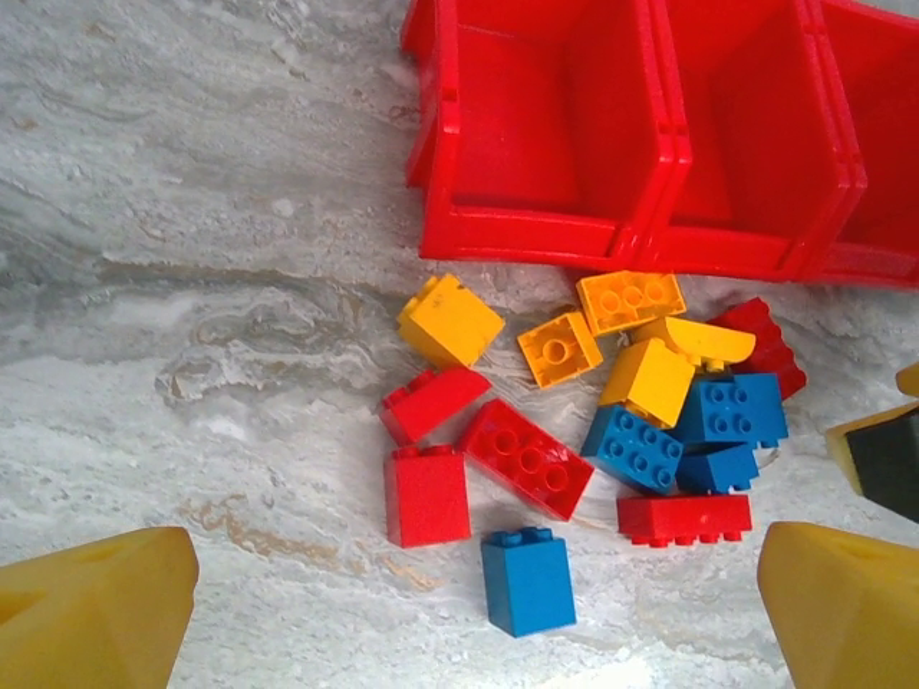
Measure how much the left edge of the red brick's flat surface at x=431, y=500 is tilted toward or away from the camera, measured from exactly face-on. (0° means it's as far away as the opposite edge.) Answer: 13 degrees toward the camera
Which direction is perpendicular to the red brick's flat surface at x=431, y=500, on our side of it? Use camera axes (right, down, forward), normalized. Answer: [0.27, -0.22, -0.94]
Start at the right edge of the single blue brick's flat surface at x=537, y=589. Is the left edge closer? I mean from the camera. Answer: yes
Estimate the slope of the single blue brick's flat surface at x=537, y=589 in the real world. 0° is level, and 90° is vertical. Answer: 2 degrees
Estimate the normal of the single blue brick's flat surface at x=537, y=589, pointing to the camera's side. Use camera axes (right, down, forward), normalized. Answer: [0.27, -0.24, -0.93]
